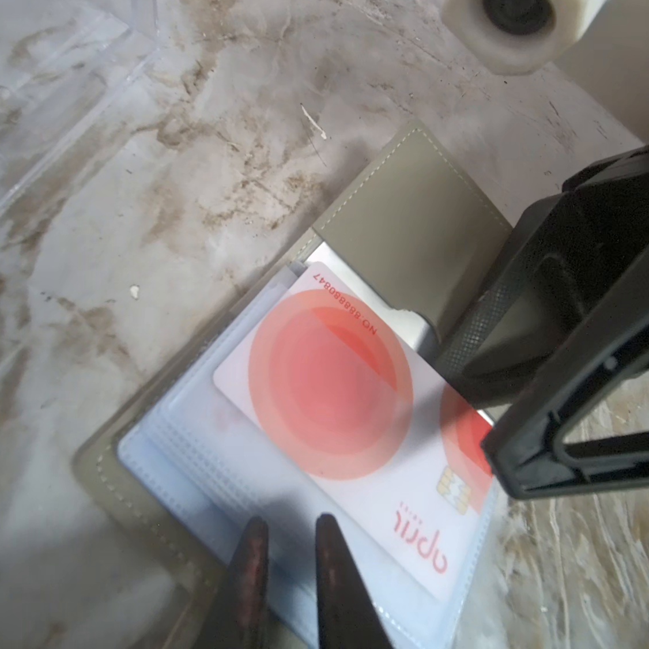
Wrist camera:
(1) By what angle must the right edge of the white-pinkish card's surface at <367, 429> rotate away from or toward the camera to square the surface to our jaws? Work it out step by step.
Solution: Normal (right, down, forward): x=0.42, y=-0.34, z=-0.84
Line between the fingertips: x=1.00, y=-0.01, z=0.08
Result: Turn it toward the camera by 20 deg
